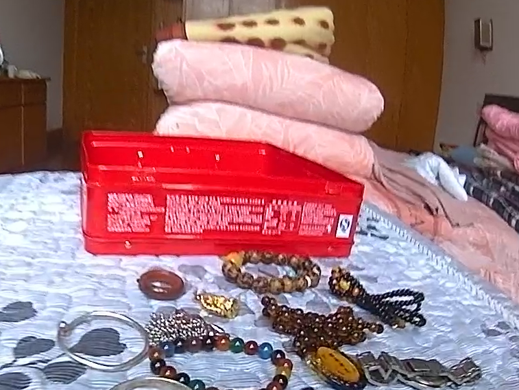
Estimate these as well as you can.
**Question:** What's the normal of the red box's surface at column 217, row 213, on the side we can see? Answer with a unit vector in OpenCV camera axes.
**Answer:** [0.39, 0.26, -0.88]

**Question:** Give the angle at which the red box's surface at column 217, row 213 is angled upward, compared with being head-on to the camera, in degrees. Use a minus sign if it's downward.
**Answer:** -18

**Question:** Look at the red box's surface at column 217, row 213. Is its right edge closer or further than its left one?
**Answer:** Further.

